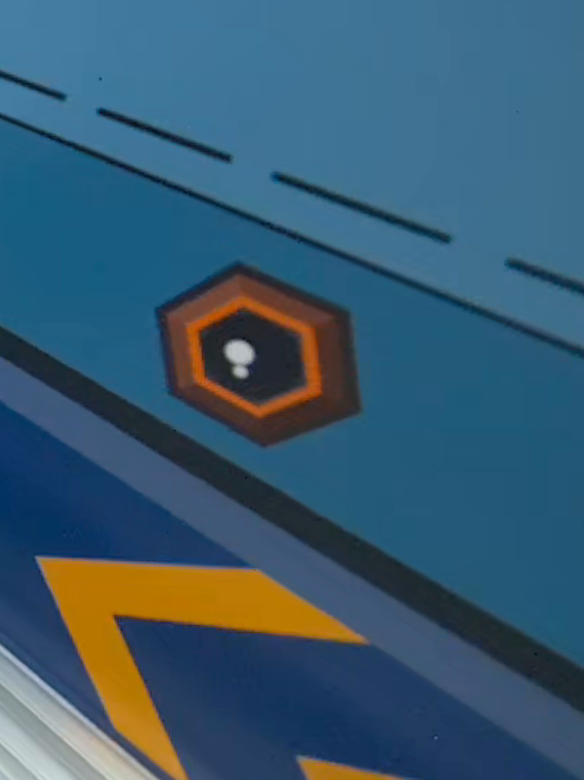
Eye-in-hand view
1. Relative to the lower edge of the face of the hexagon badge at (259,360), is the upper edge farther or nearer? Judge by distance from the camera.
nearer
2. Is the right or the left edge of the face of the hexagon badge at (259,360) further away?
left
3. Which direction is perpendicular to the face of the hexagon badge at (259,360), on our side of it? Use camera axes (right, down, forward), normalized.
(-0.53, 0.35, -0.77)
